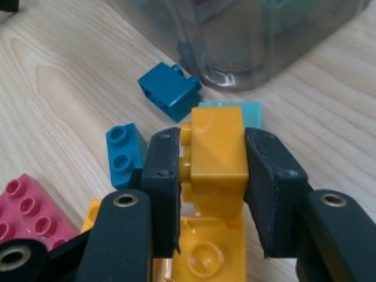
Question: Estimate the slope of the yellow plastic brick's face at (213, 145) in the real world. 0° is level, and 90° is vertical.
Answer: 10 degrees

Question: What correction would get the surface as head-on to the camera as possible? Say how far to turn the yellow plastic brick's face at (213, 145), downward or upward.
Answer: Turn it 34 degrees downward

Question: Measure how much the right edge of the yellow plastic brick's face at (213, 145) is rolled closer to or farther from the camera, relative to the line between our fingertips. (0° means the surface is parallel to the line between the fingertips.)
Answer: 5 degrees closer to the camera

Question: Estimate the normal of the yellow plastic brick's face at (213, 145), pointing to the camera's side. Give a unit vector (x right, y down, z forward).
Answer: [-0.07, -0.57, -0.82]

